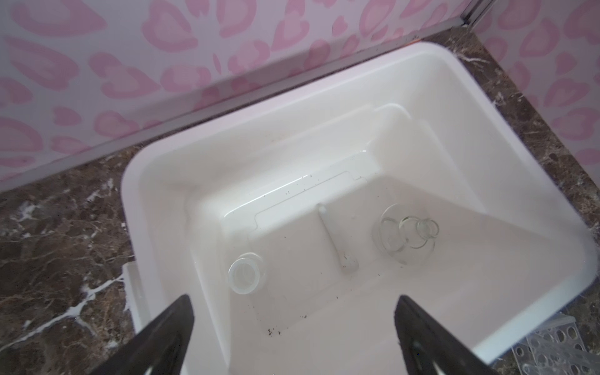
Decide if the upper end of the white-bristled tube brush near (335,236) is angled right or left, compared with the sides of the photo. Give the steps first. Ends: upper (319,203); lower (354,271)
Result: left
